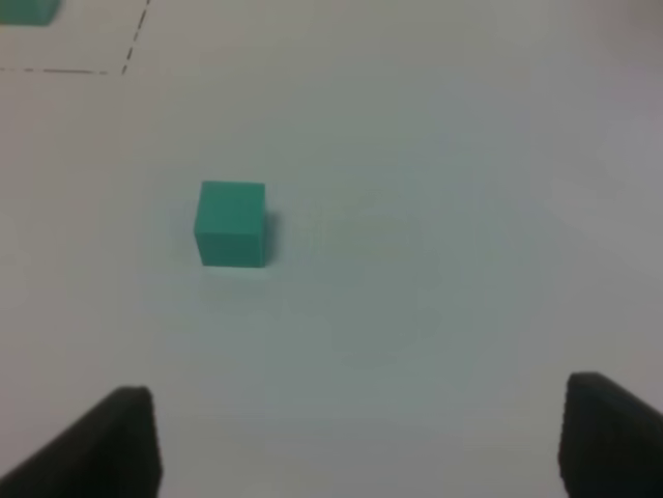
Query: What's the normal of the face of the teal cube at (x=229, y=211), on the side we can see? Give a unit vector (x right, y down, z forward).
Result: [0.05, -0.53, -0.84]
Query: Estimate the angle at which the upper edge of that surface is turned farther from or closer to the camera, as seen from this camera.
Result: 36° farther
